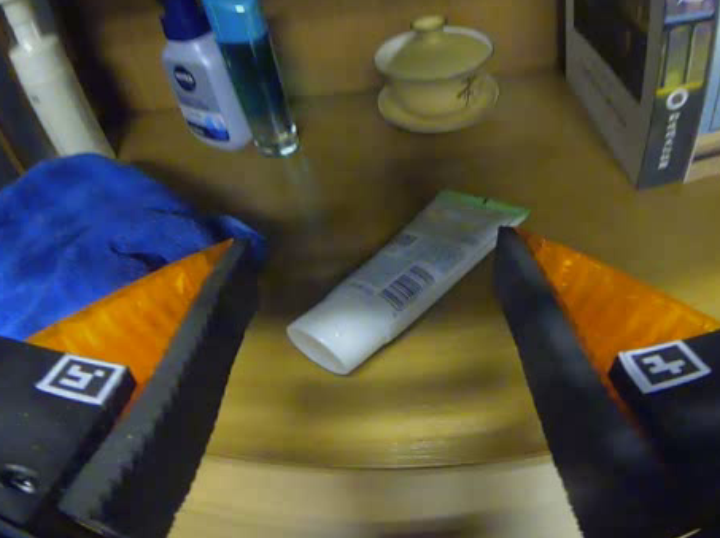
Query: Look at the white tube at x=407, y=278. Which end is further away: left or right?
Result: right
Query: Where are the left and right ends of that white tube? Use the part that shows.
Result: x=311, y=360 and x=496, y=190
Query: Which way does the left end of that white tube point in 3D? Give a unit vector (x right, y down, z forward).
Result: [-0.61, 0.60, -0.52]
